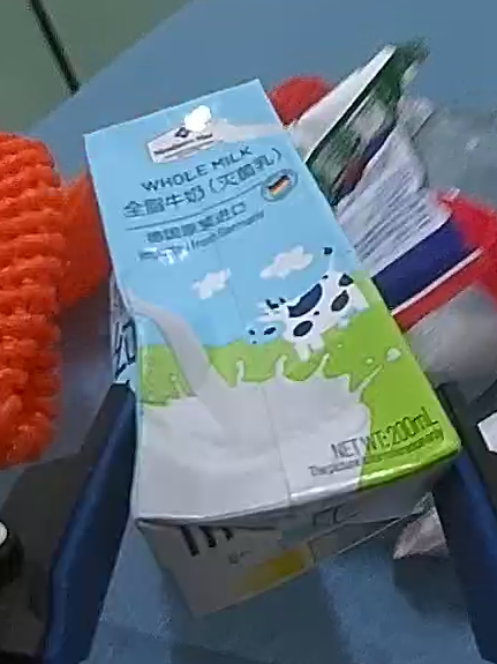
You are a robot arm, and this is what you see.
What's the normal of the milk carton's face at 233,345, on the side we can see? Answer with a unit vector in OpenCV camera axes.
[-0.17, -0.52, -0.84]
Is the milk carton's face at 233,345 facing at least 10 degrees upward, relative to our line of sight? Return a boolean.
True
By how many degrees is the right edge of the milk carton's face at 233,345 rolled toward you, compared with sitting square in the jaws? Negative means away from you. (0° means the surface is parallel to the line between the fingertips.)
8
